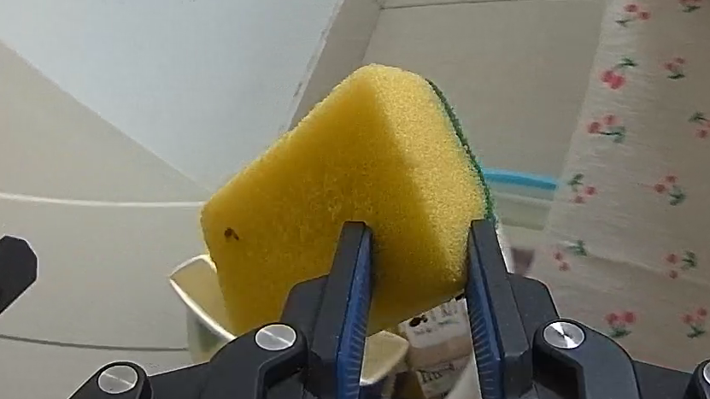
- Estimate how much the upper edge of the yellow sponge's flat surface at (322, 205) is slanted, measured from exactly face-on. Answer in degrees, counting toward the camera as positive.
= 2
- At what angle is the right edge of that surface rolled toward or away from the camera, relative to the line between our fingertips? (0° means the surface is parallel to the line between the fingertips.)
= toward by 32°
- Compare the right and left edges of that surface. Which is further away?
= left
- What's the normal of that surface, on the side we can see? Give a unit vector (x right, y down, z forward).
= [-0.63, 0.02, -0.78]
